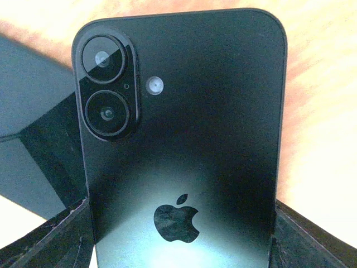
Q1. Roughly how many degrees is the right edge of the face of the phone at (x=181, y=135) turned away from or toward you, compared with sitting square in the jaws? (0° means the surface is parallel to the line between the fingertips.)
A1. toward me by 5 degrees

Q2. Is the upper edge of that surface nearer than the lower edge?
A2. yep

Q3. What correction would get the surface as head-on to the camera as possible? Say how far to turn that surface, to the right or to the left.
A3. turn it to the right by 5 degrees

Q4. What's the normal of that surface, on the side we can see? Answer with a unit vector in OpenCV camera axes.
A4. (-0.09, 0.21, -0.97)

